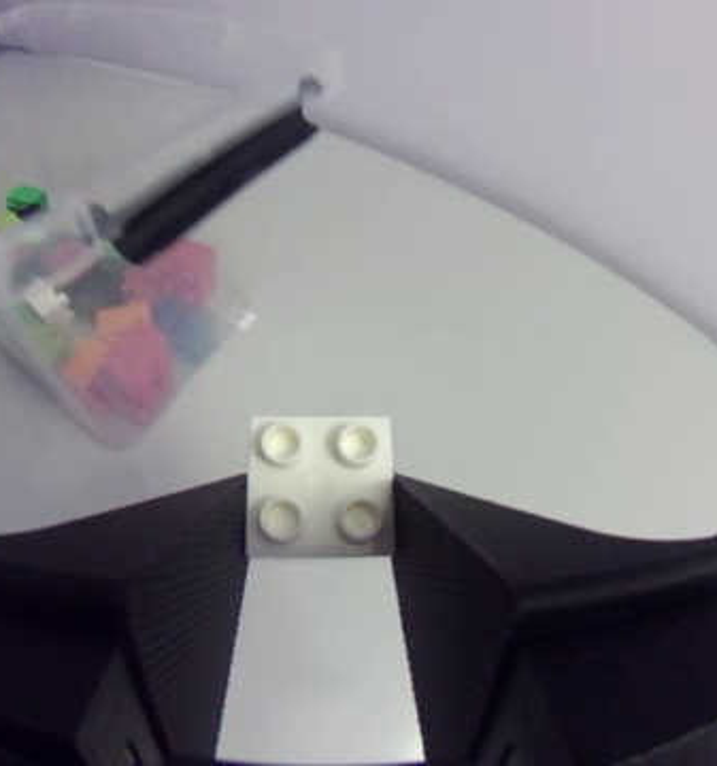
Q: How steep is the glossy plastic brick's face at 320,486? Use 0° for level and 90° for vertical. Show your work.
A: Normal (right, down, forward): [0.09, -0.27, -0.96]
Up: [0.19, -0.54, -0.82]
Result: 19 deg
